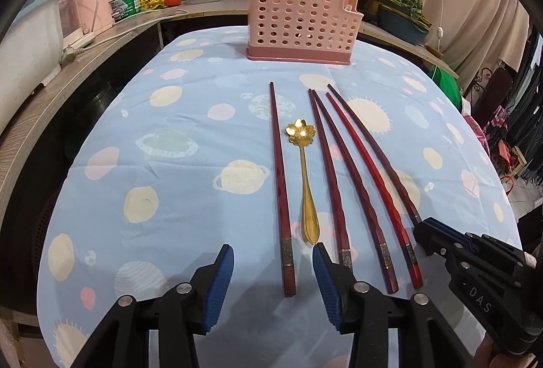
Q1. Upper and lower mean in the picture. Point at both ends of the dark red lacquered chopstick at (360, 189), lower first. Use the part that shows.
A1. (393, 293) and (312, 90)

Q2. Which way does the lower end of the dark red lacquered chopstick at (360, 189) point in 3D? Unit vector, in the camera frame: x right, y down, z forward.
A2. [0.16, 0.84, -0.52]

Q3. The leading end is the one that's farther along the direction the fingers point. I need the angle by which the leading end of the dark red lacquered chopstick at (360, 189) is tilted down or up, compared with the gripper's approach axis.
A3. Up by 45°.

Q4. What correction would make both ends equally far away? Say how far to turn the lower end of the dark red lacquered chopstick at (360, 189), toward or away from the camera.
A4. Turn it away from the camera by 31°.

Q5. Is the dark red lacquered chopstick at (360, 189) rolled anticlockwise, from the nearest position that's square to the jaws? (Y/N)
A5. Y

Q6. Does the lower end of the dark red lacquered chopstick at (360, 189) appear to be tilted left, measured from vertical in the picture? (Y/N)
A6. N

